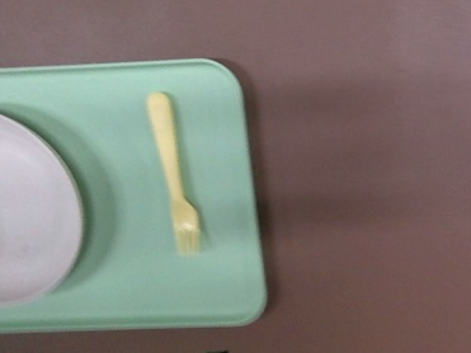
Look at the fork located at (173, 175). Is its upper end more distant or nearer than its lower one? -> nearer
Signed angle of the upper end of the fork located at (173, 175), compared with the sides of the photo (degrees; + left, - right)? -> 13
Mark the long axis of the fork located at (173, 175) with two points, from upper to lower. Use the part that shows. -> (155, 93) and (192, 254)
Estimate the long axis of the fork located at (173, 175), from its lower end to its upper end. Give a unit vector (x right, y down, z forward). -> [-0.18, -0.97, -0.18]
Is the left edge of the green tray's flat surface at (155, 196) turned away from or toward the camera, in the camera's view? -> away
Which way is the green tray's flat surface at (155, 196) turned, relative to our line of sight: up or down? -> down
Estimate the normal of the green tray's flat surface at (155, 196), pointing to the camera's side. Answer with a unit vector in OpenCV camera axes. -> [-0.35, 0.22, -0.91]
